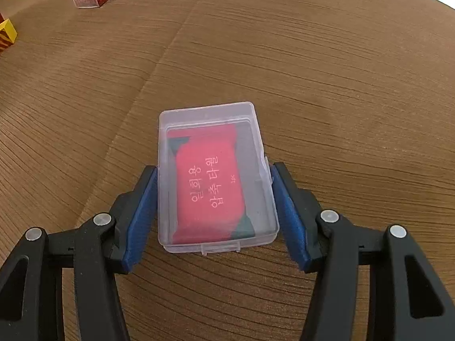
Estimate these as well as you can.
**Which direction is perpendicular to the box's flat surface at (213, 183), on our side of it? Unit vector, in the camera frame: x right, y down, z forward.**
(-0.02, -0.34, -0.94)

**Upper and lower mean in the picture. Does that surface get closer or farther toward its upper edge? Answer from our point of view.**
farther

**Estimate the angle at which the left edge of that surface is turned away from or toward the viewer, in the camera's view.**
away by 4 degrees

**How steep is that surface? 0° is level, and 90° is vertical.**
2 degrees

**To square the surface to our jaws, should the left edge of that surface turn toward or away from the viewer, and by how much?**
turn it toward the viewer by 4 degrees

